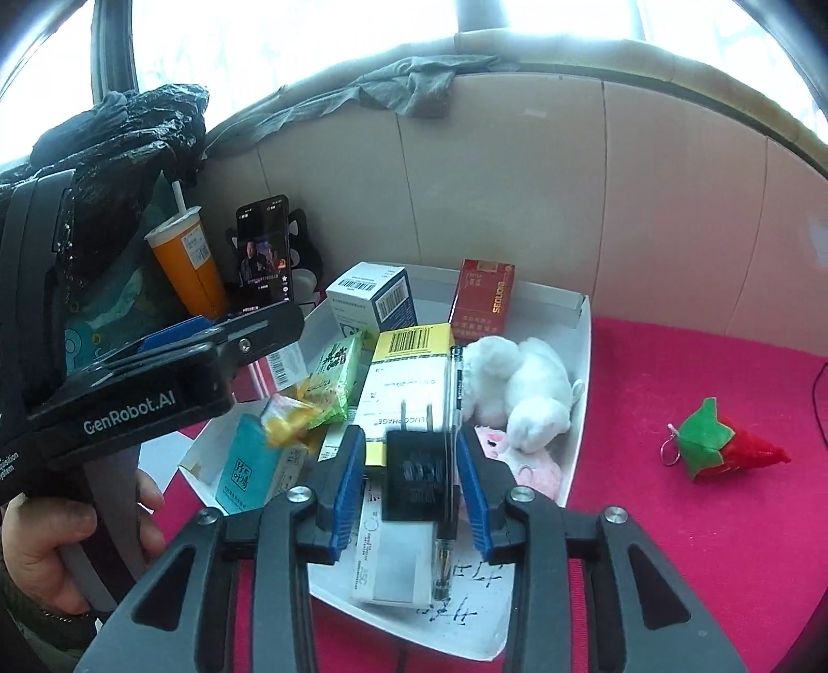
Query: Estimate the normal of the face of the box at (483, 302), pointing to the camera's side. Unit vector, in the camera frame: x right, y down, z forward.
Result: x=-0.28, y=-0.36, z=-0.89
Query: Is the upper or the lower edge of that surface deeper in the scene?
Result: the upper edge
